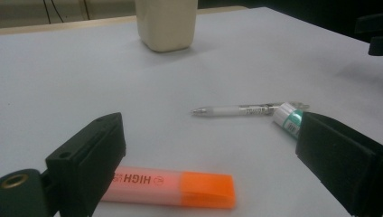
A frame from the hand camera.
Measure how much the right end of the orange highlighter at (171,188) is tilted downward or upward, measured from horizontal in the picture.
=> 5 deg downward
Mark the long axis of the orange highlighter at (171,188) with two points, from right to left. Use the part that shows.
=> (235,193) and (105,182)
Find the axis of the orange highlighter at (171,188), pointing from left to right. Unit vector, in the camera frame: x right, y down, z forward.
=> x=1.00, y=0.09, z=0.03
